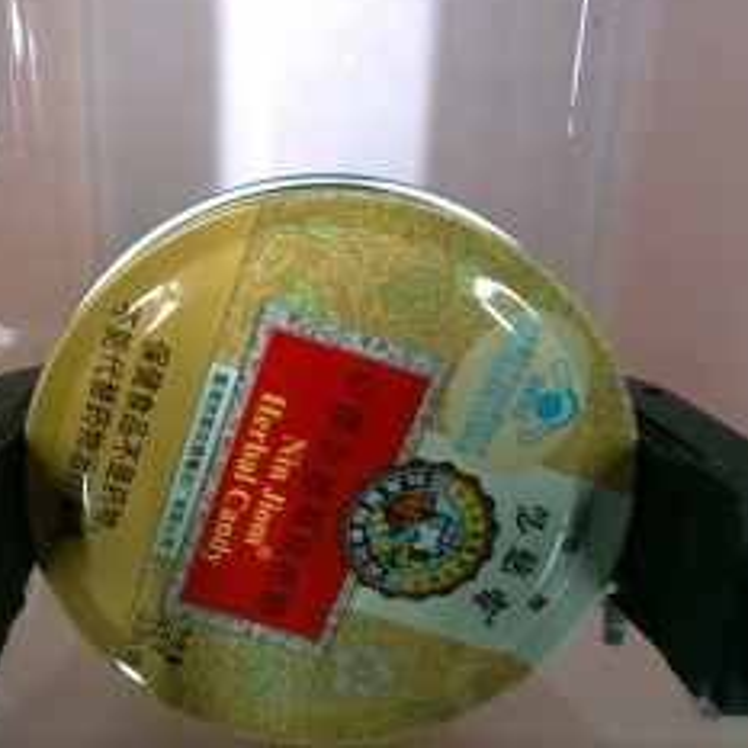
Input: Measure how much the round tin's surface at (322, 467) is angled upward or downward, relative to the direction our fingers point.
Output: up by 1°
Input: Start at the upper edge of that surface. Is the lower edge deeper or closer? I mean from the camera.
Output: deeper
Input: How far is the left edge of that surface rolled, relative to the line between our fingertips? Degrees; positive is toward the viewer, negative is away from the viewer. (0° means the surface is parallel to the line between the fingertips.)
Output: -2
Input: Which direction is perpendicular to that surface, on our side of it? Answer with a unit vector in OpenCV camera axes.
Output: (0.14, 0.30, -0.94)
